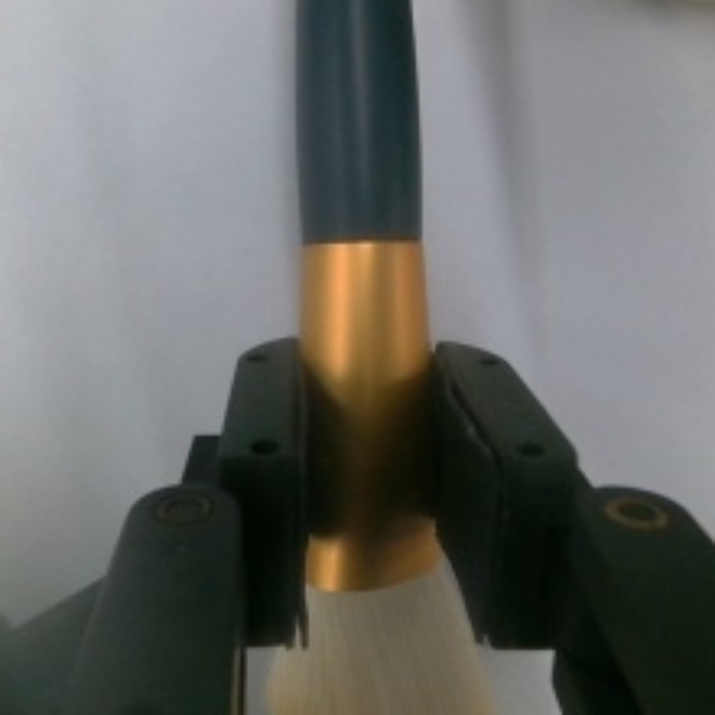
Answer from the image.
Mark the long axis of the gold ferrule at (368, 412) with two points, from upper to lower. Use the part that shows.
(360, 242) and (376, 588)
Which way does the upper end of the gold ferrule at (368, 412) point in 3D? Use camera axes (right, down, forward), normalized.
x=-0.05, y=-1.00, z=-0.06
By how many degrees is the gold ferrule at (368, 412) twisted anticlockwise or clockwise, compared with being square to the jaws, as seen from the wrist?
Anticlockwise by 3°
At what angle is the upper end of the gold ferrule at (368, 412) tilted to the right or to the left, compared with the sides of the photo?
To the left by 3°
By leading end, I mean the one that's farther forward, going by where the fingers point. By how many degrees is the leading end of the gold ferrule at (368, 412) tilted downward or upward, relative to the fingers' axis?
Upward by 75°
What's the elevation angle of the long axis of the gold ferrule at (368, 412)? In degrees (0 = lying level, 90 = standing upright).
3°
